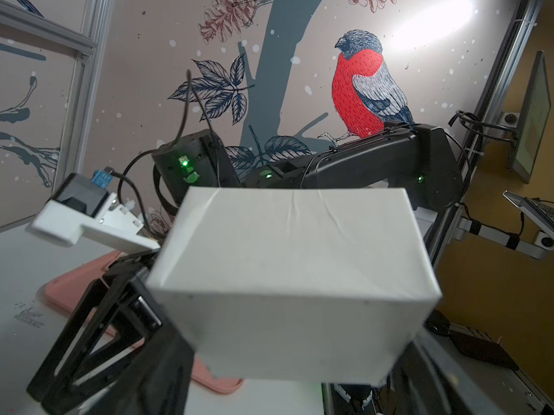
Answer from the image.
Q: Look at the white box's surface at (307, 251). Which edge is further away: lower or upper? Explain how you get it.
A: Normal (right, down, forward): x=-0.08, y=-0.62, z=-0.78
Result: the upper edge
